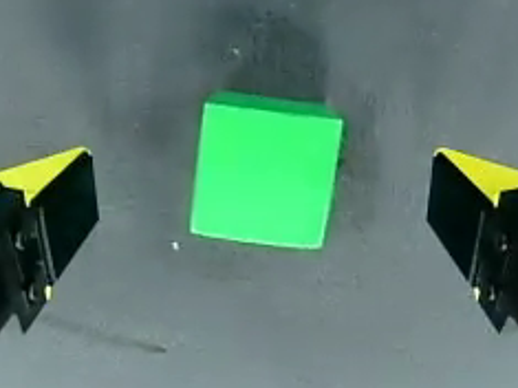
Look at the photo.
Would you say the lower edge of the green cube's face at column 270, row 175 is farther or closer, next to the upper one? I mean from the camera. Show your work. Normal (right, down, forward): x=-0.02, y=0.29, z=-0.96
Result: Farther.
